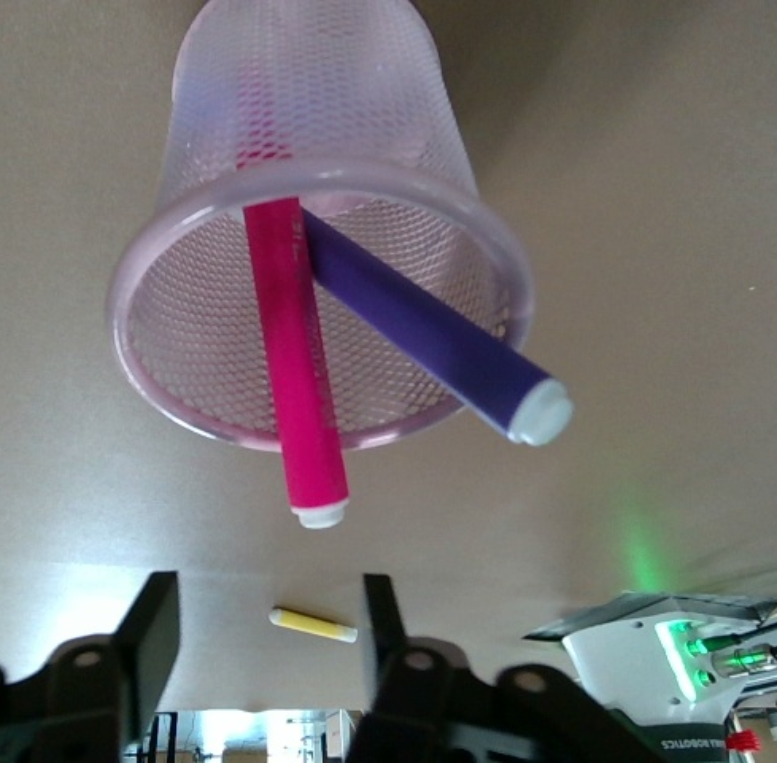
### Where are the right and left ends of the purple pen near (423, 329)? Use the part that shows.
(560, 433) and (291, 230)

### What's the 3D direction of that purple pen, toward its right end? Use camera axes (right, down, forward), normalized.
(0.57, 0.52, -0.63)

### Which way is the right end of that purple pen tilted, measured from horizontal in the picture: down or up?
Down.

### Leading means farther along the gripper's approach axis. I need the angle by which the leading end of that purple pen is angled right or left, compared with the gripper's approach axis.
33° left.

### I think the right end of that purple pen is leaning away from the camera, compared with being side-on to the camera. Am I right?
No.

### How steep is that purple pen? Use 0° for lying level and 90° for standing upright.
58°.

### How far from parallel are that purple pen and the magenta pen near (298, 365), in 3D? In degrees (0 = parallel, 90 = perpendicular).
51°.

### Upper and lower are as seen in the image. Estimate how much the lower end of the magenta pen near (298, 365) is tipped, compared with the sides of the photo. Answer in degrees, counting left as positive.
-9

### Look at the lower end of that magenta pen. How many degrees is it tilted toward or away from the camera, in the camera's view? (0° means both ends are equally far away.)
5° toward the camera.

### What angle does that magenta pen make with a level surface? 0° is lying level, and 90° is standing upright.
56°.

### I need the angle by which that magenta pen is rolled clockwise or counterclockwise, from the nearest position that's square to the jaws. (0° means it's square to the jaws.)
8° counterclockwise.

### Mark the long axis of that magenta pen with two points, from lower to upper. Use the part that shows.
(323, 527) and (272, 201)

